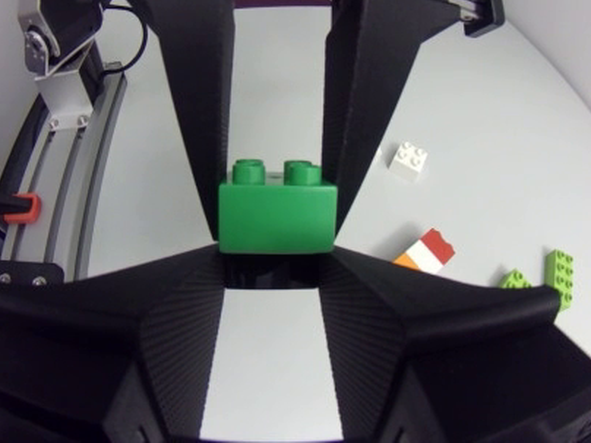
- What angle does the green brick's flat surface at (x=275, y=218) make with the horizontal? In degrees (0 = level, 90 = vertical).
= 44 degrees
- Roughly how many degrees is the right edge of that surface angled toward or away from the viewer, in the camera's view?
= Away from the viewer by 2 degrees
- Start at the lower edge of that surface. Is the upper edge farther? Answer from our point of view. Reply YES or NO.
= NO
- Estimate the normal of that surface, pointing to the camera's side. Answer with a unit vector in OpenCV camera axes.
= [0.09, 0.27, -0.96]
